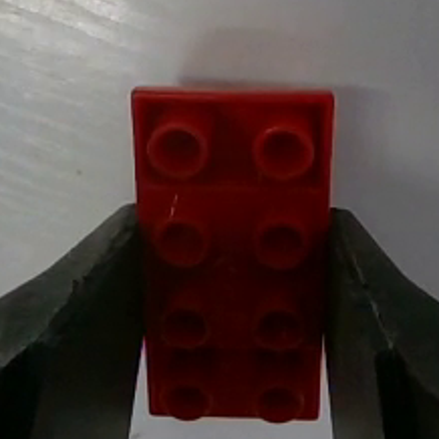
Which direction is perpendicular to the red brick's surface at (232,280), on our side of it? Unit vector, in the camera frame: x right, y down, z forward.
(-0.08, 0.40, -0.91)

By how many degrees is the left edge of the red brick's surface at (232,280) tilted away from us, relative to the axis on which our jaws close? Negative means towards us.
1

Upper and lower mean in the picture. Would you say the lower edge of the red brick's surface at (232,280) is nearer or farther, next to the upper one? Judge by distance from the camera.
Farther

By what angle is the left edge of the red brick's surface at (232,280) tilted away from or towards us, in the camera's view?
4° away

